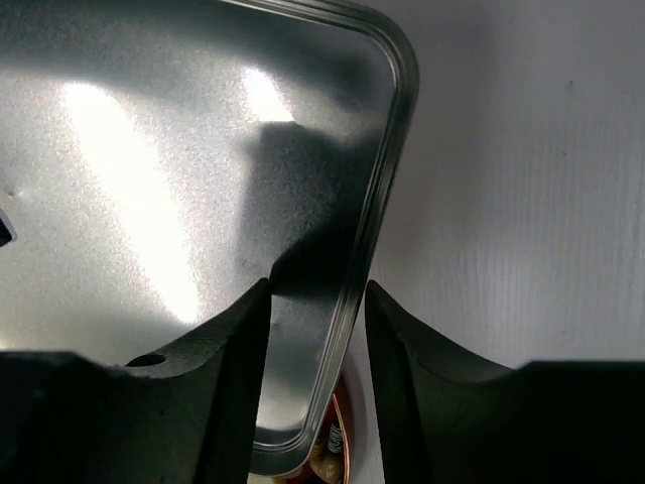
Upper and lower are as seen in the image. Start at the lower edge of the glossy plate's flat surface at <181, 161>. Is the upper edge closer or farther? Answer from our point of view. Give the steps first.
Normal (right, down, forward): x=-0.14, y=0.36, z=-0.92
Result: Closer
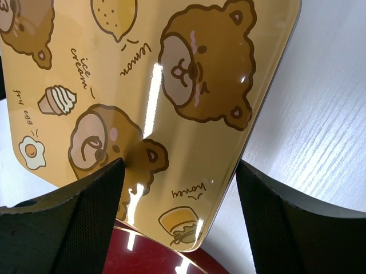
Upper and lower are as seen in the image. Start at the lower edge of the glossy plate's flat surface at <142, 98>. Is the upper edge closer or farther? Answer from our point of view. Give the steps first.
Normal (right, down, forward): x=-0.37, y=0.33, z=-0.87
Result: Closer
